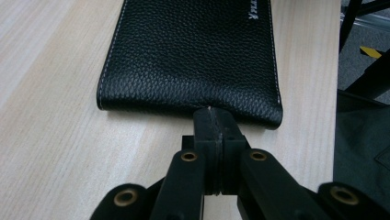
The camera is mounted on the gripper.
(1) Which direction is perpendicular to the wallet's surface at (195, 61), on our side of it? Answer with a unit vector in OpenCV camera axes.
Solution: [0.08, -0.36, -0.93]
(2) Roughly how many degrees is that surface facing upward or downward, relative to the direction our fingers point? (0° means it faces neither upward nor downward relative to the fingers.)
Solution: 38° up.
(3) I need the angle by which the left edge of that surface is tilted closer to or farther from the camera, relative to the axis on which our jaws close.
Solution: 5° closer.
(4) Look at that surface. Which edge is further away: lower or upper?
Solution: Upper.
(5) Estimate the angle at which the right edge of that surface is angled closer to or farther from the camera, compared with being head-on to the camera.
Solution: 6° farther.
